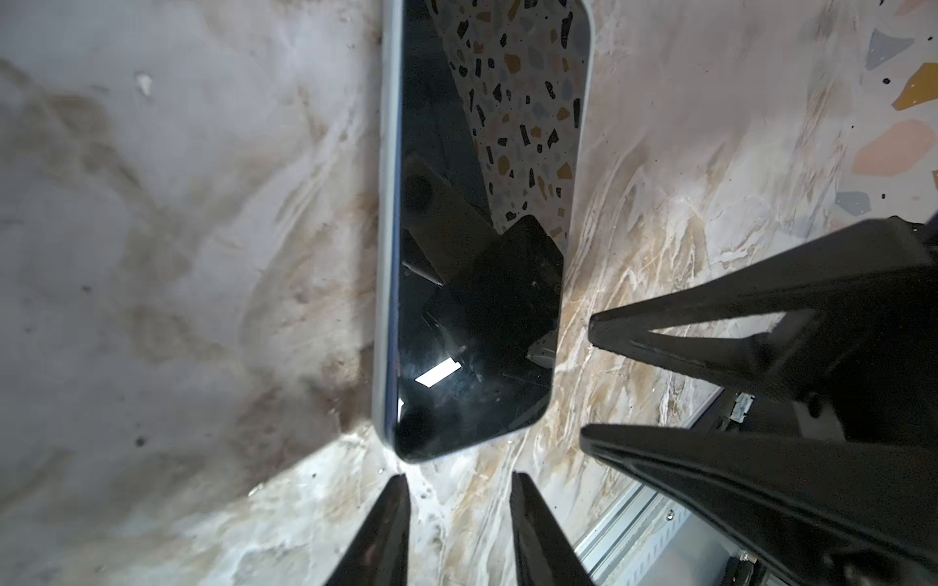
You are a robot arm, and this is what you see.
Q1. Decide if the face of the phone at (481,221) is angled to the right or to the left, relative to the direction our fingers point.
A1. right

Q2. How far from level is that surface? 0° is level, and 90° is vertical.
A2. 5°

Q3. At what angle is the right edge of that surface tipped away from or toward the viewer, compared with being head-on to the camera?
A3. 33° away

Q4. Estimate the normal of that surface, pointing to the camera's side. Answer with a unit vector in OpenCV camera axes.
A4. [0.52, 0.14, -0.84]

